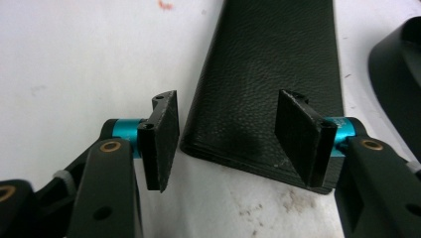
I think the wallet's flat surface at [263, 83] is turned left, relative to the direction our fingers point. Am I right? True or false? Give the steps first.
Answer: Normal (right, down, forward): [0.25, -0.39, -0.88]
Fingers: [0.00, -0.31, 0.95]
Result: False
